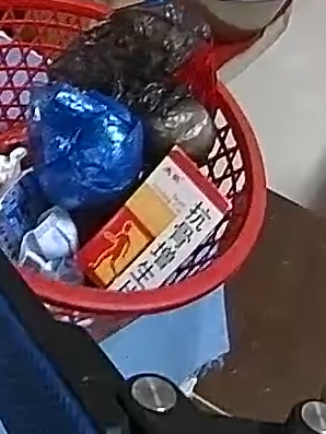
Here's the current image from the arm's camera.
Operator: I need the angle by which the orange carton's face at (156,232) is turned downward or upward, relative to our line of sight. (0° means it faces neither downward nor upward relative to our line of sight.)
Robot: Downward by 1 deg.
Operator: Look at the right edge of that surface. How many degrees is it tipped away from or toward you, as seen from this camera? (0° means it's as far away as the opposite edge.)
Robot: Toward me by 3 deg.
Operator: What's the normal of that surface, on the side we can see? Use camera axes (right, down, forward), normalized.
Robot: [-0.05, -0.01, -1.00]
